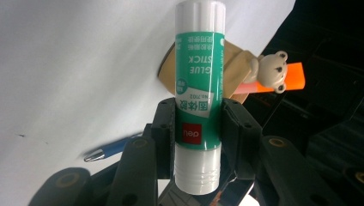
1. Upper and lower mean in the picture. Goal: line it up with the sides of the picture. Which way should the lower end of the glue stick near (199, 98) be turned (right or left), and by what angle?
0°.
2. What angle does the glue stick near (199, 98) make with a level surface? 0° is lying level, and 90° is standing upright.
26°.
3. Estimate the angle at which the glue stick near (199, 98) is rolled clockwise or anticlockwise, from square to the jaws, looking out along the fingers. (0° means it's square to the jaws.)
Anticlockwise by 1°.
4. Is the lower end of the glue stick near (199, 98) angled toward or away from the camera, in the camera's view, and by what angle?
Away from the camera by 12°.
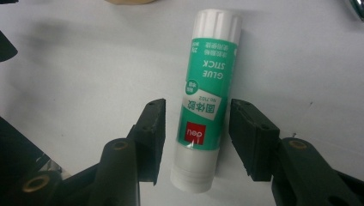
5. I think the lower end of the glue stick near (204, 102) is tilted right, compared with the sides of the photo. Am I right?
No.
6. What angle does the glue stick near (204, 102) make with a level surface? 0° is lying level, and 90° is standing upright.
0°.
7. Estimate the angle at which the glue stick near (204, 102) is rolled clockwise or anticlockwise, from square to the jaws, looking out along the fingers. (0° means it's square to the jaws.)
Clockwise by 7°.
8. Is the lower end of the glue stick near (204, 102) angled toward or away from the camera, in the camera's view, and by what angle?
Away from the camera by 9°.
